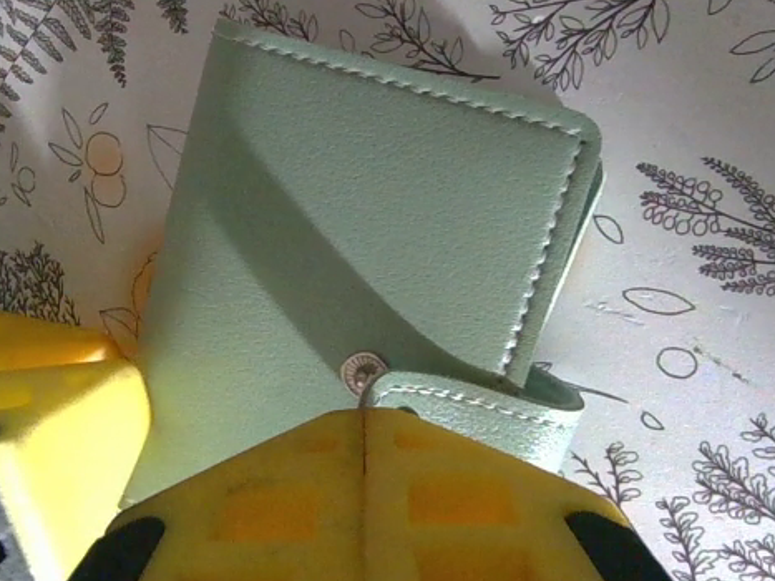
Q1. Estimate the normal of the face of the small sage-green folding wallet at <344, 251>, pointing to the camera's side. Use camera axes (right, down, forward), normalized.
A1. x=-0.28, y=0.22, z=-0.93

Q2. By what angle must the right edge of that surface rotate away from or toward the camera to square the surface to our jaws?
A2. turn it away from the camera by 19 degrees

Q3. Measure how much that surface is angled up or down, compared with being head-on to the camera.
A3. down by 10 degrees

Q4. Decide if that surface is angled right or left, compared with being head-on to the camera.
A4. left

